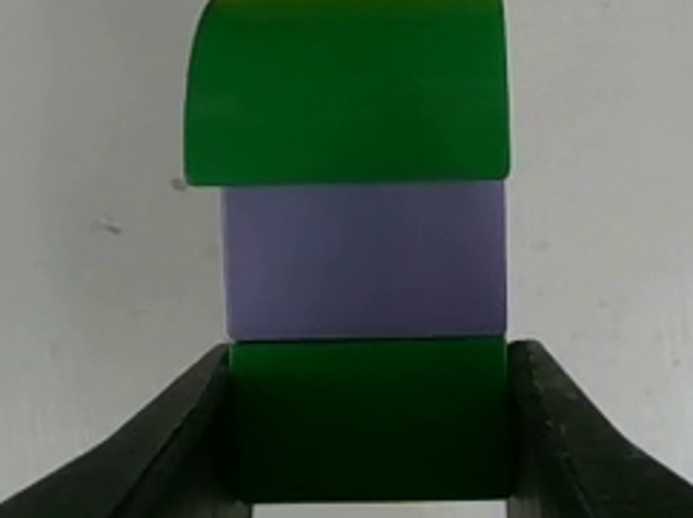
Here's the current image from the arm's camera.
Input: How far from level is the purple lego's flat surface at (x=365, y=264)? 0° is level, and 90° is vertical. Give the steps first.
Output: Normal (right, down, forward): (-0.09, 0.16, -0.98)
Up: (-0.17, -0.05, -0.98)
Result: 13 degrees.
